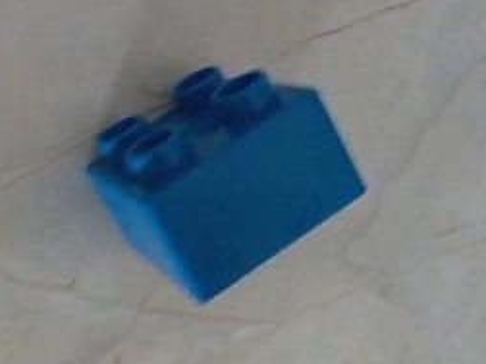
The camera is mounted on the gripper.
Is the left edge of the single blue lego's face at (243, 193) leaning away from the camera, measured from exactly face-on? no
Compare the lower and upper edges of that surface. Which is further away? lower
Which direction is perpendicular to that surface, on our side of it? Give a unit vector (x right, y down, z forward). [0.44, 0.16, -0.88]
